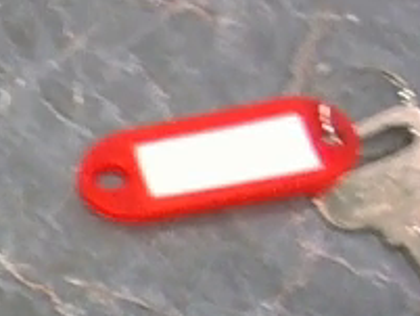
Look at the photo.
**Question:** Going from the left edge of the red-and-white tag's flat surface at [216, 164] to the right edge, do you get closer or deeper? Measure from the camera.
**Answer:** Deeper

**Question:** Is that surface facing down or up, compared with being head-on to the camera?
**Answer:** Up

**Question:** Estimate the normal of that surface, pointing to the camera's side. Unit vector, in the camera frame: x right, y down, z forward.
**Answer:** x=0.22, y=-0.64, z=-0.74

